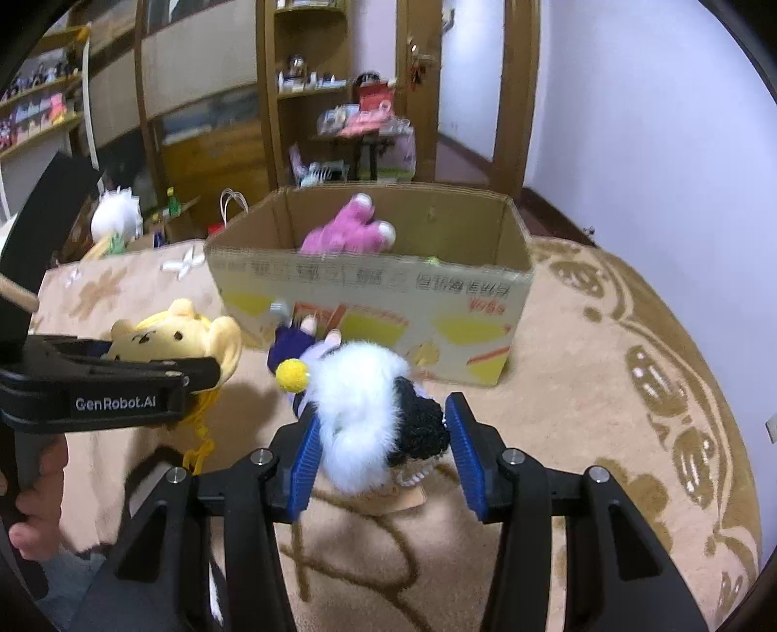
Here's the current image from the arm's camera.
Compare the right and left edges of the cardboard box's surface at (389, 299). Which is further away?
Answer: Left.
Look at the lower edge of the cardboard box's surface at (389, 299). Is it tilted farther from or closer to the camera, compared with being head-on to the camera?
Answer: Farther.
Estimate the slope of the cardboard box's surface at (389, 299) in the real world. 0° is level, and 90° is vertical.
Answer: 90°.
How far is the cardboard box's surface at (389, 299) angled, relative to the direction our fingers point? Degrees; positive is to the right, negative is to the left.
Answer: -14
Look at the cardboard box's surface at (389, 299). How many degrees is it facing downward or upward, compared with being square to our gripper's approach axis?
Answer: 30° down.
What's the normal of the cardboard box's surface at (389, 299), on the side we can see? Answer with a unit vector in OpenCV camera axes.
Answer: [-0.21, 0.67, -0.71]
